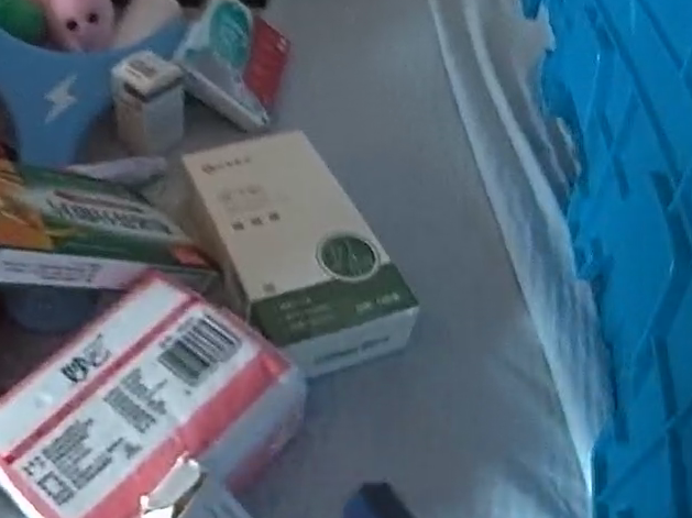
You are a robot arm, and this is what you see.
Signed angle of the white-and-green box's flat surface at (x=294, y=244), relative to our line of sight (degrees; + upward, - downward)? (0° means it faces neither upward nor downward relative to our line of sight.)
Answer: 43
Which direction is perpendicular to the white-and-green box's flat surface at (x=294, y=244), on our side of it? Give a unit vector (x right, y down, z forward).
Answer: [0.12, -0.66, -0.74]
